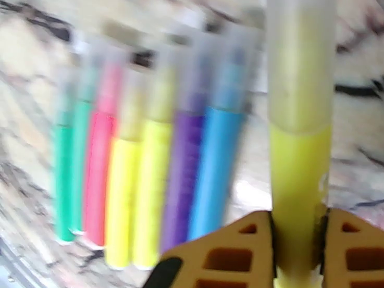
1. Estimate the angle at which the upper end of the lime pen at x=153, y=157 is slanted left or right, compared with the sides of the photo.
6° right
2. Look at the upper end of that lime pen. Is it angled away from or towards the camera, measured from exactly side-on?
Towards
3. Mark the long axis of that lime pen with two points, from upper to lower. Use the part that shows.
x=171, y=42 and x=146, y=269
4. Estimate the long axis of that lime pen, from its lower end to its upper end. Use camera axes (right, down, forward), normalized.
x=0.17, y=-0.93, z=-0.34
